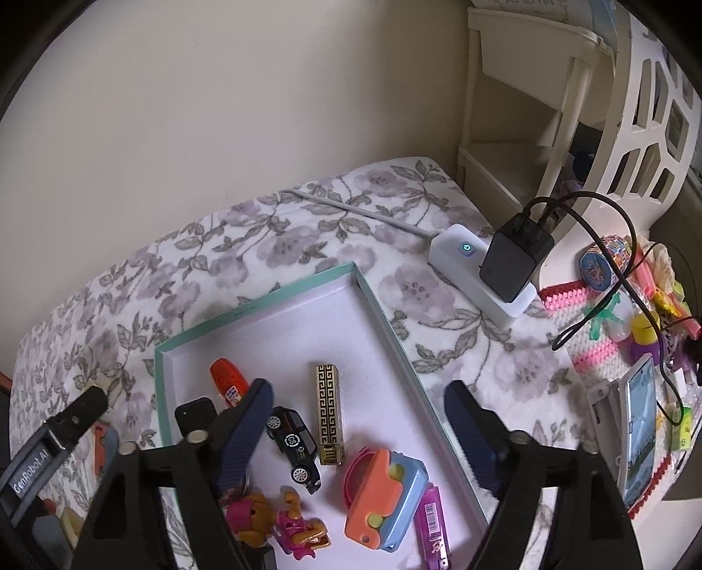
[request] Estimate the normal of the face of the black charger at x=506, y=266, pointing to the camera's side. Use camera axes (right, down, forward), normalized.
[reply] x=-0.78, y=0.58, z=-0.23
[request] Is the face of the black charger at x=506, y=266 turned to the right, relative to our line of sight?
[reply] no
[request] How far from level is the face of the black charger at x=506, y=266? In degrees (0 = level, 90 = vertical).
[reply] 86°
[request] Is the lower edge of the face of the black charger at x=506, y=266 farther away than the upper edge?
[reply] yes
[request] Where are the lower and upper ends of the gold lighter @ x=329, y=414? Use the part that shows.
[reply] x=332, y=465 and x=326, y=364
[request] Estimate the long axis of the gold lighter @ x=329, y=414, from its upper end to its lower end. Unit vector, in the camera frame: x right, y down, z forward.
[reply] x=0.08, y=0.82, z=-0.57
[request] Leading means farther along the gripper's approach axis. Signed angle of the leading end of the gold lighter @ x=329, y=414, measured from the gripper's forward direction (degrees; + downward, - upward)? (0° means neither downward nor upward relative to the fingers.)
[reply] -46
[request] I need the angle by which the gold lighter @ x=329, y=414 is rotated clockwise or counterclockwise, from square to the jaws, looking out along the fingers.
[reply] CCW by 7°
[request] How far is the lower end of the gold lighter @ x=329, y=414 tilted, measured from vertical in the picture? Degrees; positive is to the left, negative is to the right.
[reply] -4
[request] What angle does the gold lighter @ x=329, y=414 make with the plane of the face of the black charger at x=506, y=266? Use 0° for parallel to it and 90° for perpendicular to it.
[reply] 33°
